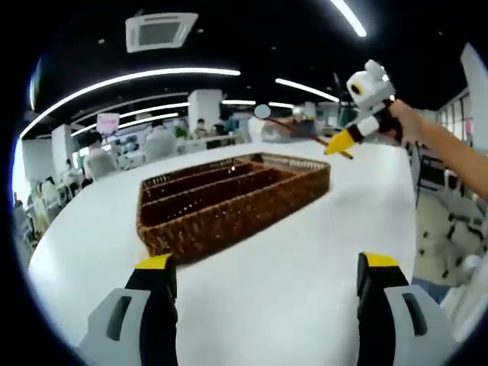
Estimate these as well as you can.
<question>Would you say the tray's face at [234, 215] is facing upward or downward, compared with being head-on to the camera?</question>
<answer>Downward</answer>
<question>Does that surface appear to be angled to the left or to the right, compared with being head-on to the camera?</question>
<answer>To the right</answer>
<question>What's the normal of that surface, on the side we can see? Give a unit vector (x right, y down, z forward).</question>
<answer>[0.54, 0.15, -0.83]</answer>
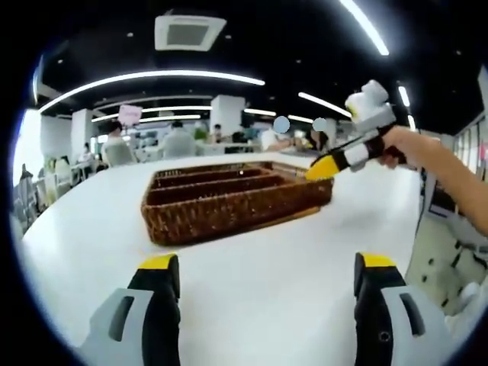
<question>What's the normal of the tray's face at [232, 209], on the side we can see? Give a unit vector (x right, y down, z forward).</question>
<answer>[0.44, 0.16, -0.88]</answer>
